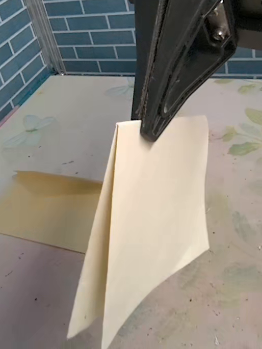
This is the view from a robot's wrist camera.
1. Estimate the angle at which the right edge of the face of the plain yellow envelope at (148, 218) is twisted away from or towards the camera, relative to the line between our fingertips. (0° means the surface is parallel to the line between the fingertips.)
away by 52 deg
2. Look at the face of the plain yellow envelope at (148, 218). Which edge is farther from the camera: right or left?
right
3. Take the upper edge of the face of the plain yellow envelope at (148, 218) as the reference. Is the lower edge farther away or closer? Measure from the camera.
farther away
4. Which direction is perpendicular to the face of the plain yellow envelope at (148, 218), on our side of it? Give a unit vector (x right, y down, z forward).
(0.80, 0.27, -0.54)
